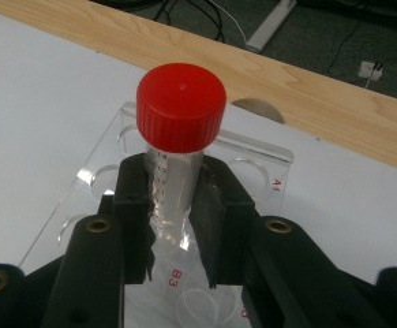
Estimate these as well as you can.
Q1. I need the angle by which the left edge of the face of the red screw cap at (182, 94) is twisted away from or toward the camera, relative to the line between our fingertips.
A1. 1° away.

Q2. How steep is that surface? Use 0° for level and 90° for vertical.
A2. 2°.

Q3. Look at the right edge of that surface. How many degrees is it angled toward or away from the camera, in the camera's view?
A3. 8° away.

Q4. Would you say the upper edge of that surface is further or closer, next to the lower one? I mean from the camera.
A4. Further.

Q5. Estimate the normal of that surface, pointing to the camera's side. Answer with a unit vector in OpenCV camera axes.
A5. [0.15, -0.54, -0.83]

